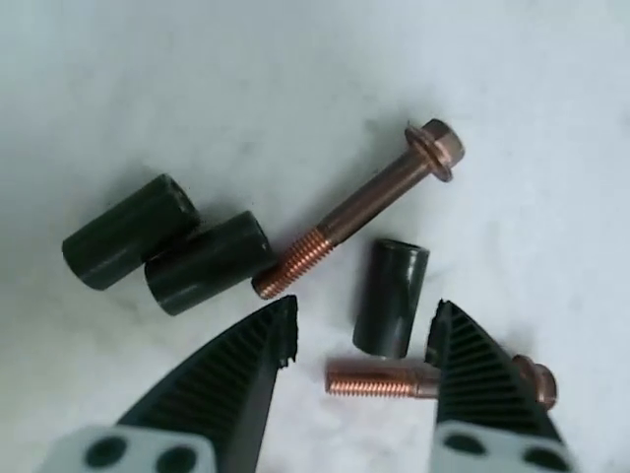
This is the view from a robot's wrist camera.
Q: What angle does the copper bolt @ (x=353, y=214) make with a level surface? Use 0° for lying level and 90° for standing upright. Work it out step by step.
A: Ends: right (x=455, y=132); left (x=256, y=292)
Axis, left to right (right, down, forward): (0.77, -0.63, -0.08)
Up: (0.11, 0.16, -0.98)
Result: 4°
